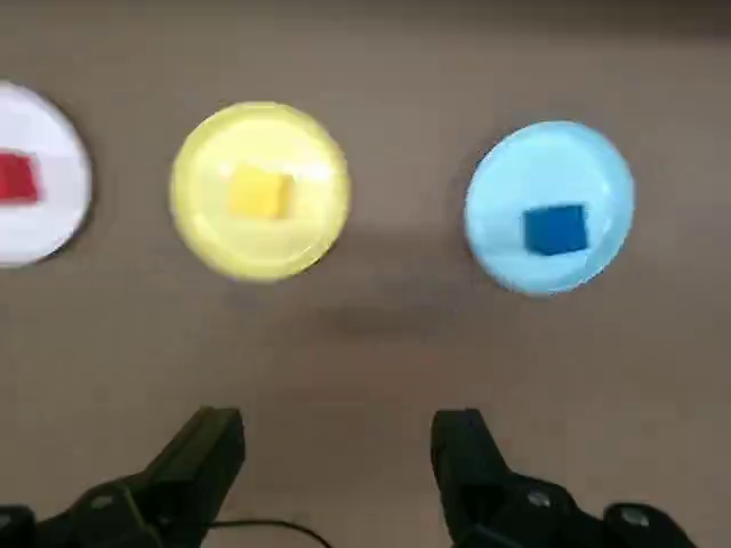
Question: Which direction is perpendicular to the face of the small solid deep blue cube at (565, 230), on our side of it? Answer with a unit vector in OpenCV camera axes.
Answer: (-0.06, 0.16, -0.99)

